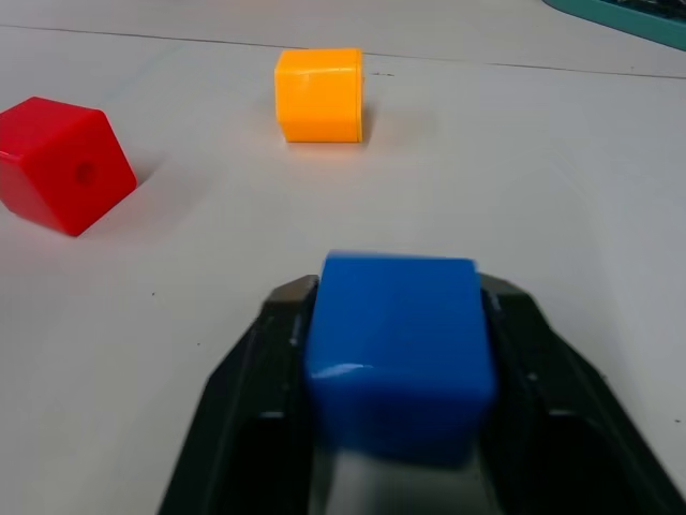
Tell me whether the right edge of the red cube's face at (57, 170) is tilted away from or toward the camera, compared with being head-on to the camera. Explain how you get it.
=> Normal (right, down, forward): (0.91, 0.28, -0.32)
Result: away from the camera
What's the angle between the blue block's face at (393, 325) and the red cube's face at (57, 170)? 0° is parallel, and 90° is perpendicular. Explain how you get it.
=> Normal (right, down, forward): (-0.03, -0.73, -0.69)
Other normal: (0.91, 0.28, -0.32)
Result: 89°
